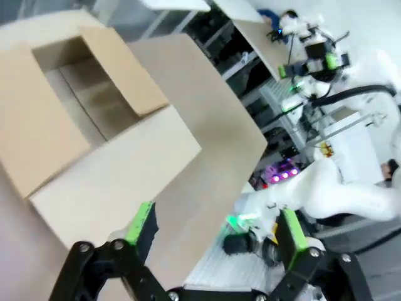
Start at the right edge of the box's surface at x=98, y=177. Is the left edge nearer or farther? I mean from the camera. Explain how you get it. Normal (right, down, forward): (0.68, -0.33, -0.66)
Result: nearer
